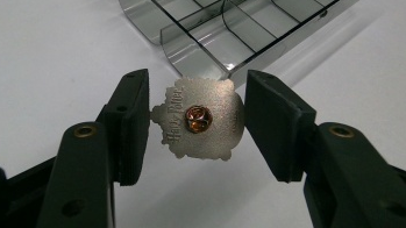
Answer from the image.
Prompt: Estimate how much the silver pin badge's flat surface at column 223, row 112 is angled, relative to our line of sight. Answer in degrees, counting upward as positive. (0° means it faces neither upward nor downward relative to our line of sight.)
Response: 0

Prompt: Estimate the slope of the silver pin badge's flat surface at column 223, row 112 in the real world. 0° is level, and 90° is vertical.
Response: 28°

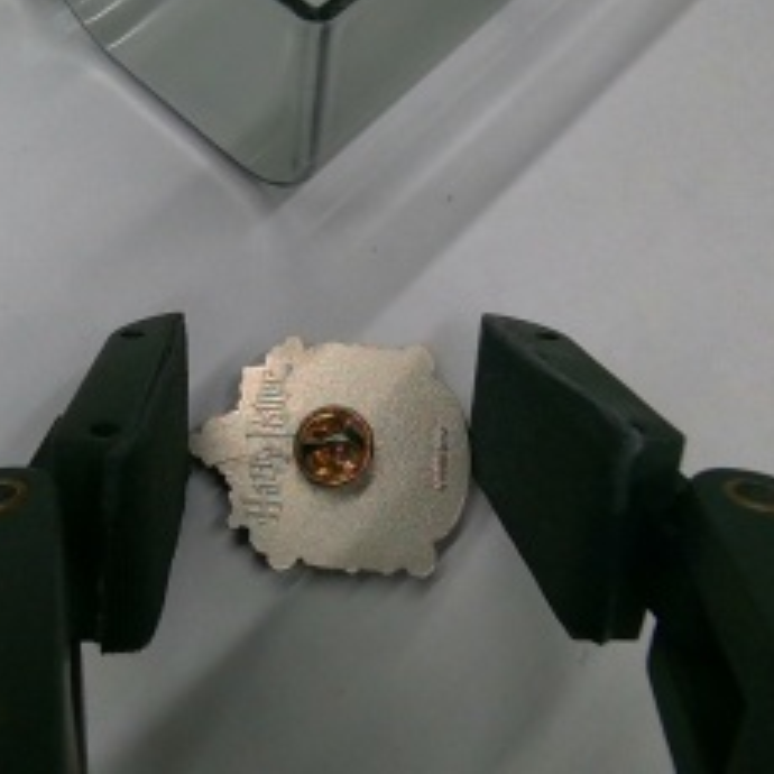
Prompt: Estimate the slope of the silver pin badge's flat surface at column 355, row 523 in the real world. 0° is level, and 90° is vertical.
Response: 3°

